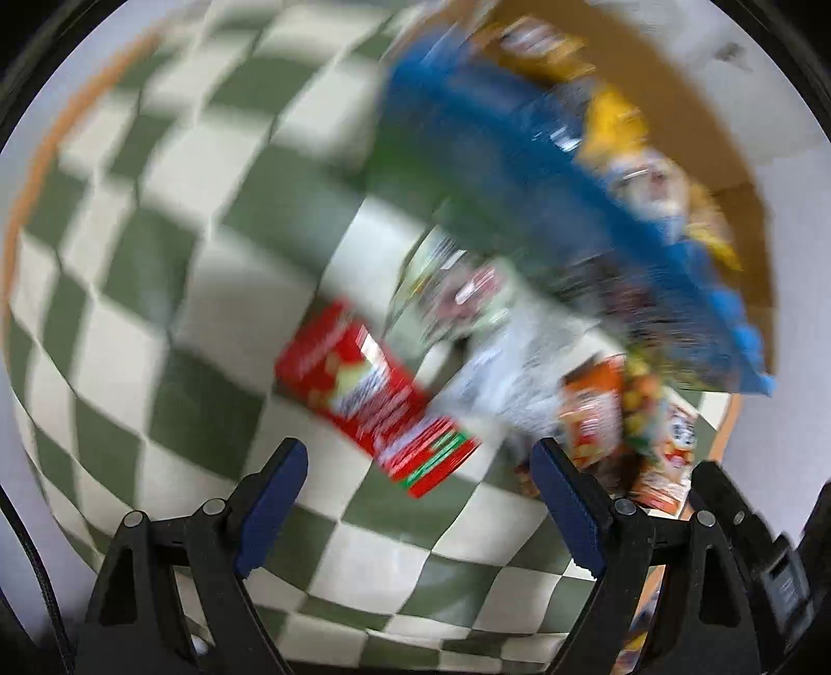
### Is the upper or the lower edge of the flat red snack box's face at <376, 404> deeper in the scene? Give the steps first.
Normal (right, down, forward): [0.15, 0.11, -0.98]
Result: Lower

